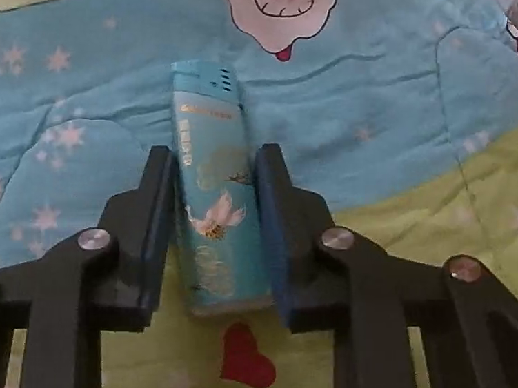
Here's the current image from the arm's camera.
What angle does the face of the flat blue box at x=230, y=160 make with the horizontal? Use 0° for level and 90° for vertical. 9°.
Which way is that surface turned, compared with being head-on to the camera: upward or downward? Upward.
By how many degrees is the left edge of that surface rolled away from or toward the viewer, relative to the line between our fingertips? Toward the viewer by 7°.
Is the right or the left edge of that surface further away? The right edge.
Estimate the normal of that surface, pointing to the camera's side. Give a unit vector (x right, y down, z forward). [0.21, -0.40, -0.89]
